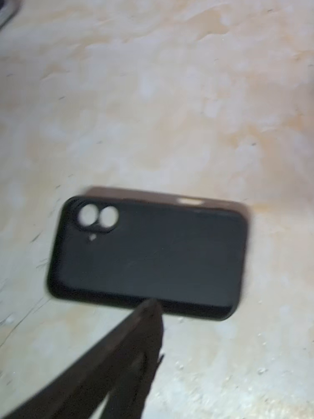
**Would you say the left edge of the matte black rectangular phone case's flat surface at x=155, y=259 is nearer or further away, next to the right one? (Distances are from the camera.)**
further away

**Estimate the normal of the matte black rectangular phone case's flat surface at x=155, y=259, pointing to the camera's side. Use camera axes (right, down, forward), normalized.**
[-0.50, -0.07, -0.86]

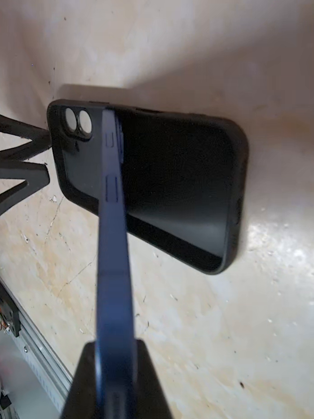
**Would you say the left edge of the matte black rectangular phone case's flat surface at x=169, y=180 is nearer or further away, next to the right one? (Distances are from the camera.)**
further away

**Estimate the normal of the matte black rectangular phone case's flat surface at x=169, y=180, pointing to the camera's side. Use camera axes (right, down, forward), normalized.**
[-0.65, 0.37, -0.66]

